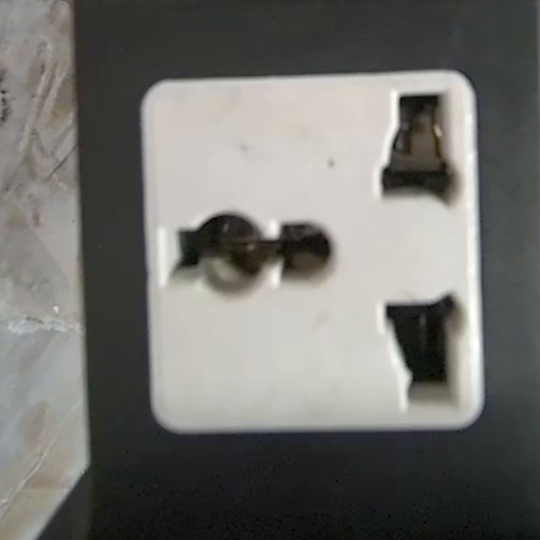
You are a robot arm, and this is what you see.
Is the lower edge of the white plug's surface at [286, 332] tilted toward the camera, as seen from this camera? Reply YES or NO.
NO

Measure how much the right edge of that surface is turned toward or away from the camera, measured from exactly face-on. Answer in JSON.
{"direction": "toward", "degrees": 5}

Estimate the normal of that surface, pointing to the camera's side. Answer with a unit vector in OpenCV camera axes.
x=-0.10, y=0.26, z=-0.96

